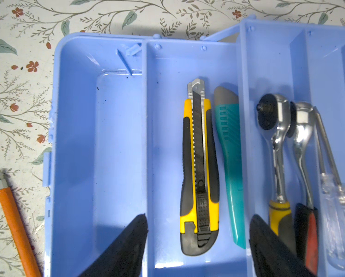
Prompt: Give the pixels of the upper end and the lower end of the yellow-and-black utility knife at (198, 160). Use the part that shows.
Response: (196, 78) and (201, 255)

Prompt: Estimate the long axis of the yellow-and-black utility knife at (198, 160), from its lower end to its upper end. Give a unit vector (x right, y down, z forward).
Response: [-0.01, -0.99, 0.13]

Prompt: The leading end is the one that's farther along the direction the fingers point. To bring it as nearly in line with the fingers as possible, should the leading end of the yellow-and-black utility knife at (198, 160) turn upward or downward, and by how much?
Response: turn it 55° down

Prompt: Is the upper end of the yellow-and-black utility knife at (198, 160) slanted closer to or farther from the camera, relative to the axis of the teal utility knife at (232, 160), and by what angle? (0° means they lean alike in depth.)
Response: 7° farther

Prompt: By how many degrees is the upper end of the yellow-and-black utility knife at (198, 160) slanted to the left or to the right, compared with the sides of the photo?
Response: 2° left

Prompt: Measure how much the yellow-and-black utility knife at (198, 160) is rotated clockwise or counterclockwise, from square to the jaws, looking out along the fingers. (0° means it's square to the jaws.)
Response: 2° CCW

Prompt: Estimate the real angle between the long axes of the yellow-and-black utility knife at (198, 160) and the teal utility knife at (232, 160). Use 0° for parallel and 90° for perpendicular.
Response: 8°

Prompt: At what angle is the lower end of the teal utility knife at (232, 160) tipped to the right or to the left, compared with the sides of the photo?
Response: 6° right

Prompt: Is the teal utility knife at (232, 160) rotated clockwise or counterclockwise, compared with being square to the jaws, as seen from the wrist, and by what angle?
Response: 6° CCW

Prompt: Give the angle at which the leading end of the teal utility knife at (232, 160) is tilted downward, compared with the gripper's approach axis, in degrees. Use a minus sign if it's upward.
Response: -62

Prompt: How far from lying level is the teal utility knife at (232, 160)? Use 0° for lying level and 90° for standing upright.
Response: 4°

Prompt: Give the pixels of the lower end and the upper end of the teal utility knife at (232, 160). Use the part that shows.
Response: (240, 248) and (224, 85)

